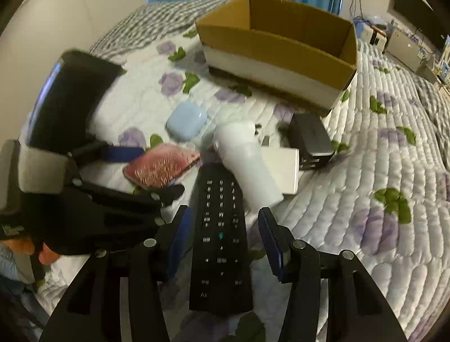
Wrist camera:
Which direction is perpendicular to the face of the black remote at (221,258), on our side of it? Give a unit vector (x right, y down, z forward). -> [0.03, -0.74, -0.67]
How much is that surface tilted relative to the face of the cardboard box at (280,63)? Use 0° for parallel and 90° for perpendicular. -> 61 deg
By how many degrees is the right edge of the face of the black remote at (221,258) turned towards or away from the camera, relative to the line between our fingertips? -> Away from the camera by 1 deg
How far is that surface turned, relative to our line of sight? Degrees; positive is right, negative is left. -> 0
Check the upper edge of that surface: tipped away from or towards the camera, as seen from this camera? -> Away from the camera
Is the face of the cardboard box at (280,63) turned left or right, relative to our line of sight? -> Left
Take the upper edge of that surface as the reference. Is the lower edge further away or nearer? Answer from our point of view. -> Further away
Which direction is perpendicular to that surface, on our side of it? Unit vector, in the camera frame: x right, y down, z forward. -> [-0.47, 0.85, -0.23]
